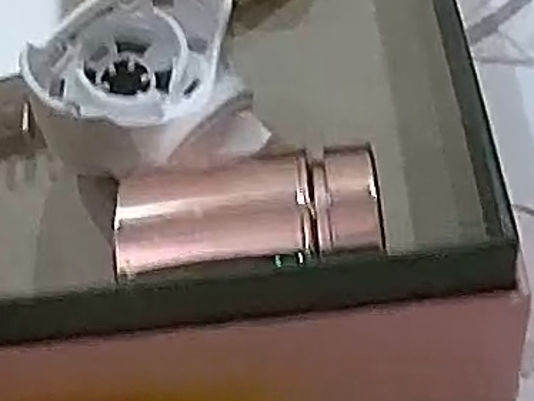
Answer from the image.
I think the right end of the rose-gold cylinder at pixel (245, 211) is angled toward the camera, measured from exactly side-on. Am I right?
Yep
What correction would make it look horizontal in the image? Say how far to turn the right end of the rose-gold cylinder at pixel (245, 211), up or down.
Turn it down by 8°
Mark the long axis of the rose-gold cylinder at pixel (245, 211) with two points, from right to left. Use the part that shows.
(380, 193) and (109, 230)
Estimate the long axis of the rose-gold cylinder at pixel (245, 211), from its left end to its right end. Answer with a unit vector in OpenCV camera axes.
(0.98, -0.14, -0.12)
